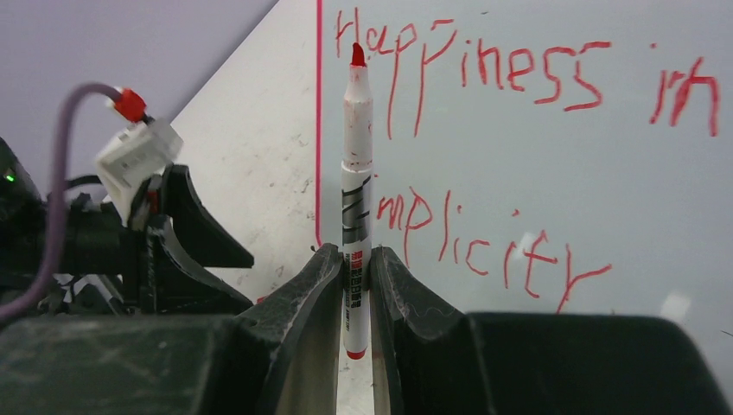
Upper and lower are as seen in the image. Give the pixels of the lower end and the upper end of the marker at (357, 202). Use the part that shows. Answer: (355, 359) and (360, 43)
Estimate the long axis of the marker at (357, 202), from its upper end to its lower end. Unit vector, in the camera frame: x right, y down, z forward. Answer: x=-0.03, y=0.90, z=0.44
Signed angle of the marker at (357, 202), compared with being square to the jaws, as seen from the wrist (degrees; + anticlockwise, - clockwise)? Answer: -1
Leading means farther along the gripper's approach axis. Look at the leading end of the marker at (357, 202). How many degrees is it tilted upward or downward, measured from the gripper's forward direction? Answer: up by 66°
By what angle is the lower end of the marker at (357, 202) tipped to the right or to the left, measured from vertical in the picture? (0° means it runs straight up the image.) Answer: left by 1°
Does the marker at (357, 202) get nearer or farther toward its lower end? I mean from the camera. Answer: farther
